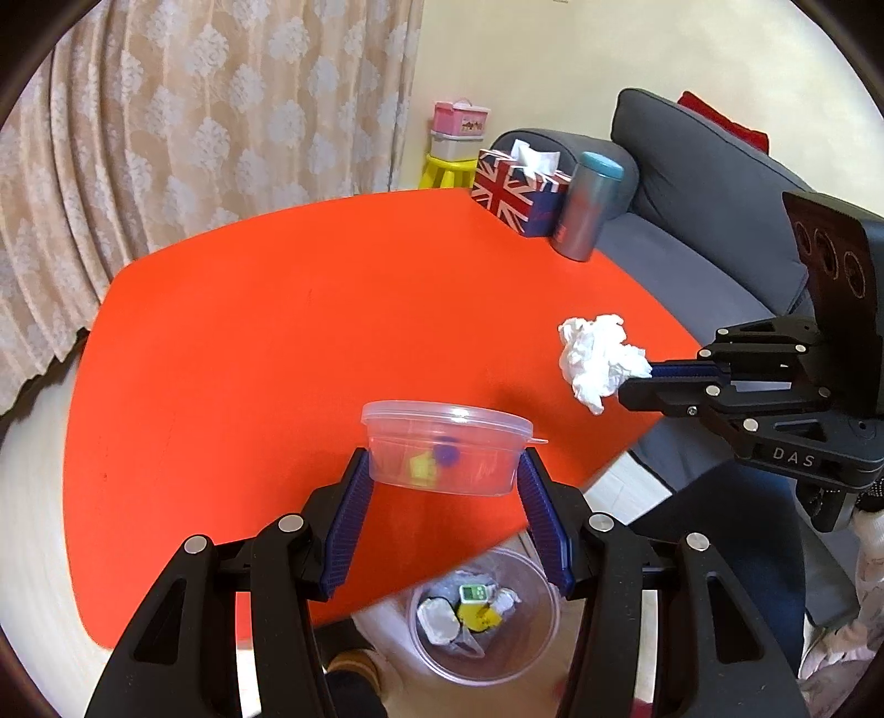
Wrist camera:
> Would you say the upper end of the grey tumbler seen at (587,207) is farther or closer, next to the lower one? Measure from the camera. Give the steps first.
Ends: upper (604,156); lower (568,257)
Axis, lower to upper (right, down, forward): (0.11, -0.67, -0.73)
Result: Closer
